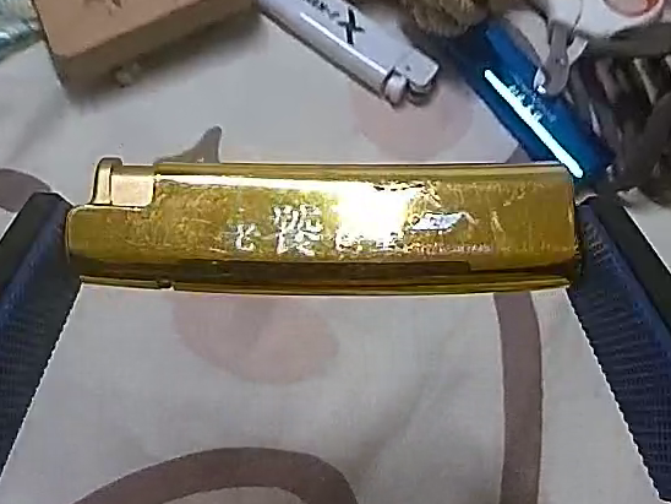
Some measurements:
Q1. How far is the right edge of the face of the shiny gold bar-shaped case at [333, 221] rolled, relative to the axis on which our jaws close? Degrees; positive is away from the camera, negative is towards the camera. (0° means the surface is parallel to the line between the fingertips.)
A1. 1

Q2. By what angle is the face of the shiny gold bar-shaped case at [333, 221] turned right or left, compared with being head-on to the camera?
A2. 1 degree right.

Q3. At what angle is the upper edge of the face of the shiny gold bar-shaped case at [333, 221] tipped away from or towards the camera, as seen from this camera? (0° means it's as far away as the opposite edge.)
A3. 20 degrees away.

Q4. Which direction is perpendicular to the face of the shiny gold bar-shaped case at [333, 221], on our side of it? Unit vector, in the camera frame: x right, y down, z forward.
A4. (0.02, -0.30, -0.95)

